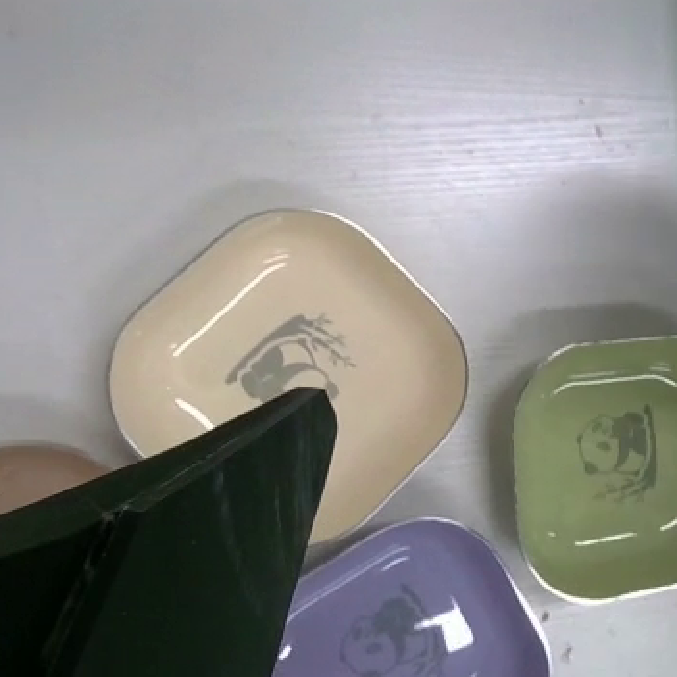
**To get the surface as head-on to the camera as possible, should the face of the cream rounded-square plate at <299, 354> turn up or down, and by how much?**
Turn it 3 degrees up

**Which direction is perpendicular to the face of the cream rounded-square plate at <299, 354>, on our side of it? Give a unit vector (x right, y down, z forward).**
(0.04, 0.03, -1.00)

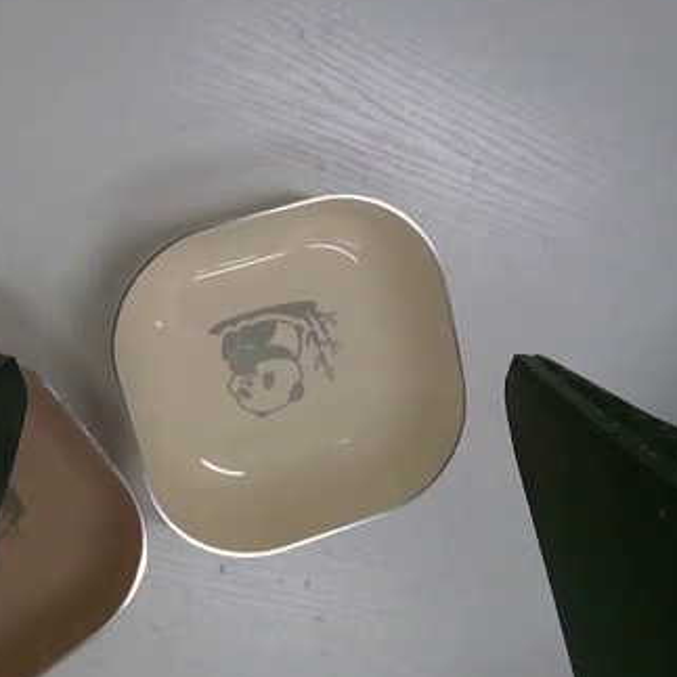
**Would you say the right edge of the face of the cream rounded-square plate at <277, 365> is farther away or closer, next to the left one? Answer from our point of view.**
Farther away

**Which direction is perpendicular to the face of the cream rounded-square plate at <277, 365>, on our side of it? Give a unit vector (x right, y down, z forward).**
(0.30, 0.22, -0.93)

